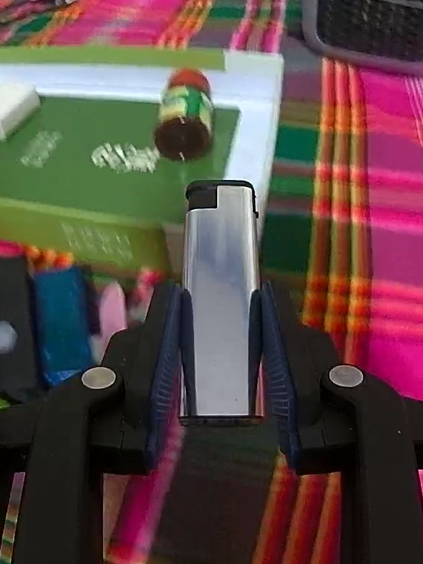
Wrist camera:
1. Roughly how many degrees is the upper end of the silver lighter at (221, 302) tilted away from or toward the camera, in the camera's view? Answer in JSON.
{"direction": "away", "degrees": 18}
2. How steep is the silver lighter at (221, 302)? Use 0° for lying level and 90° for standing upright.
13 deg
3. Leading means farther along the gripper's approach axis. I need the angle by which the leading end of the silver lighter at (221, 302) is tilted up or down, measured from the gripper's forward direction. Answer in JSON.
{"direction": "up", "degrees": 43}
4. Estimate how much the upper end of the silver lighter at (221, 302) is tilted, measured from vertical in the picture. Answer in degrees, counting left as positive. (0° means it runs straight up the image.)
-1
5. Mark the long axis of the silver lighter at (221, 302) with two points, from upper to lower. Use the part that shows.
(224, 180) and (218, 422)
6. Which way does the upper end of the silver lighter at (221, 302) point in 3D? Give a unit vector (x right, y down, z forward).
x=0.03, y=-0.95, z=0.32
